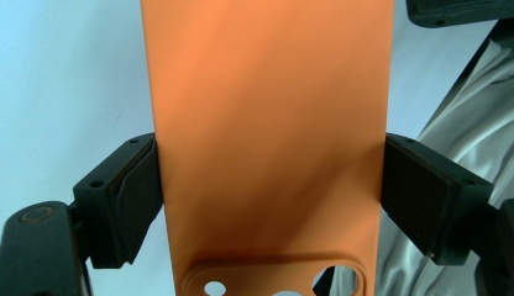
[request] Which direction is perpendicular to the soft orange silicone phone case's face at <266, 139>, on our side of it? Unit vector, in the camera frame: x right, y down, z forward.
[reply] x=0.04, y=0.20, z=-0.98
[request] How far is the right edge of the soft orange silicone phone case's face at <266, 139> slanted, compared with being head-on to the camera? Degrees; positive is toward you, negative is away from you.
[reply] -4
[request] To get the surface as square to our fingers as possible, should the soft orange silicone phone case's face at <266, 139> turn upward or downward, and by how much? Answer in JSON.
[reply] {"turn": "down", "degrees": 7}
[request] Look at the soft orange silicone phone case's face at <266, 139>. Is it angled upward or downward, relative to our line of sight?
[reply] Down.
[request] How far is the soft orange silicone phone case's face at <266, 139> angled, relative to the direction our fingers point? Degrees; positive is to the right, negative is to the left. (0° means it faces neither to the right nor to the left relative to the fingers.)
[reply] 1
